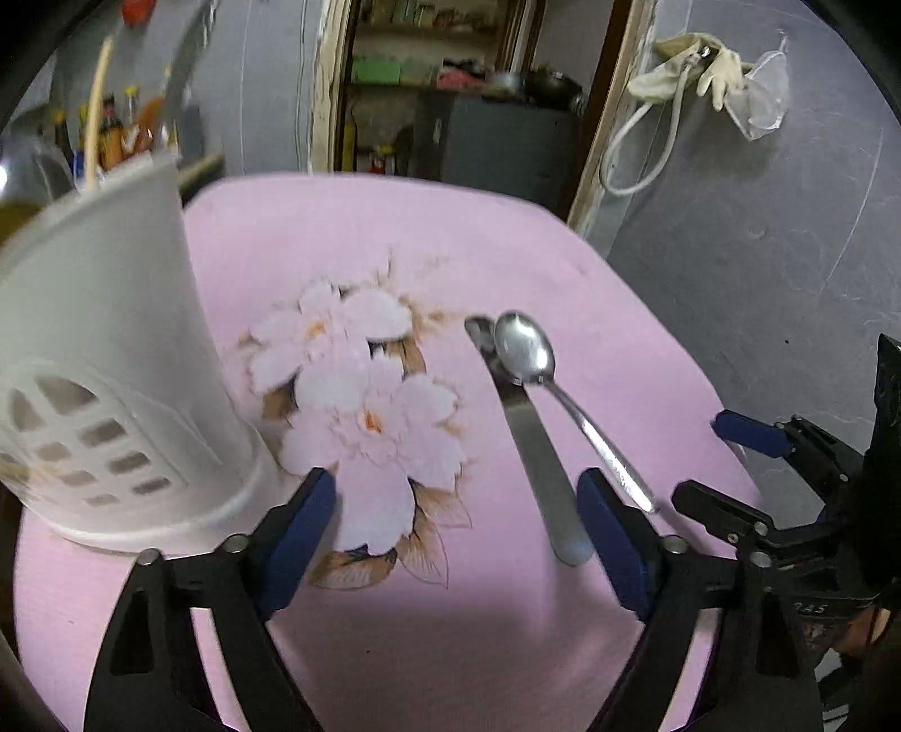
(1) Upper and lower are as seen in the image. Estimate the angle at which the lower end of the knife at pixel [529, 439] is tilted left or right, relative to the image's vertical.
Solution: 24 degrees right
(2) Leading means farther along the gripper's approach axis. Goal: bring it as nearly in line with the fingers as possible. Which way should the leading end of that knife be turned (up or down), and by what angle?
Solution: Turn it 36 degrees down
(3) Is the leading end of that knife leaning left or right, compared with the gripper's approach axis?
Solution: Left
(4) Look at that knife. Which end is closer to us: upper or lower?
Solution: Lower
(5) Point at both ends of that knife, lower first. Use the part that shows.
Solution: [581, 563] and [472, 316]
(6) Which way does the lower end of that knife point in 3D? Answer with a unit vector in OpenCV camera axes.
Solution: (0.26, 0.73, -0.64)
